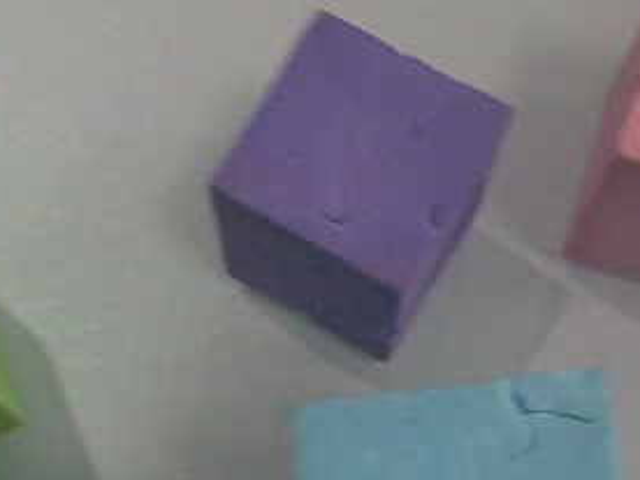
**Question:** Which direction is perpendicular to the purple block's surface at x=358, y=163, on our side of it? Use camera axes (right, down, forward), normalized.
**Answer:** [0.03, -0.44, -0.90]

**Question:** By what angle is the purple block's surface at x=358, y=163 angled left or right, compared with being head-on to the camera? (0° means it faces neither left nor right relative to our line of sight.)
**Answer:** 4° right.

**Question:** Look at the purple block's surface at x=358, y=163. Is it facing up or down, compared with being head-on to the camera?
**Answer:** Up.

